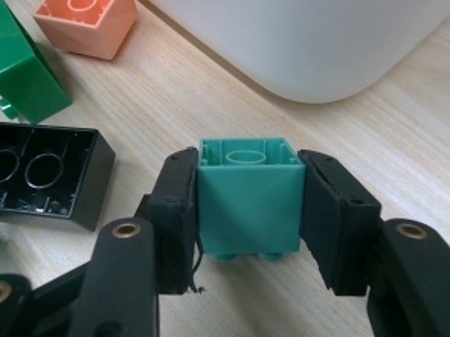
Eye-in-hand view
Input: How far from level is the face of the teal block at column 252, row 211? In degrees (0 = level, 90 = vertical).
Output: 42 degrees
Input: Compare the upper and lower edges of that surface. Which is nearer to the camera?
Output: Upper
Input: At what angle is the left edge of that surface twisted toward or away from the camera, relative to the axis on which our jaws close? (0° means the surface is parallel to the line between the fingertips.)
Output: 1 degree toward
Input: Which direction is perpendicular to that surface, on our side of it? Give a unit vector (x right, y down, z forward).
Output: [0.03, 0.31, -0.95]
